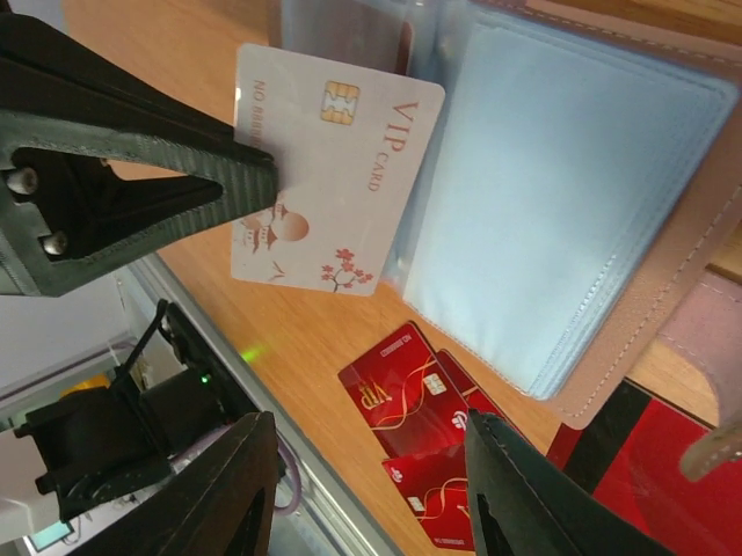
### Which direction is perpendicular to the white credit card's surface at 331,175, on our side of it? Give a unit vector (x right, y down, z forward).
(-0.06, 0.69, -0.72)

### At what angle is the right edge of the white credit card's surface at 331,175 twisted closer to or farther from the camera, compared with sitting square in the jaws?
3 degrees closer

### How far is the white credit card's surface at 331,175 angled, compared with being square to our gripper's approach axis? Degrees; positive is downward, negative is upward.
18

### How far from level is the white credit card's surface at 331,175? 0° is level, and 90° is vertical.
44 degrees

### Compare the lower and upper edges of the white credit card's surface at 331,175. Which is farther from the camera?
Lower

